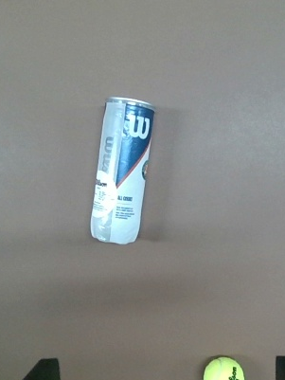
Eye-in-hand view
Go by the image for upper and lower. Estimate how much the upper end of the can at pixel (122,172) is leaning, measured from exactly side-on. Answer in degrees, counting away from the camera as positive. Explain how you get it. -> Ends: upper (133,99); lower (112,242)
Axis, lower to upper (right, down, forward): x=0.16, y=-0.98, z=-0.11
Result: -5
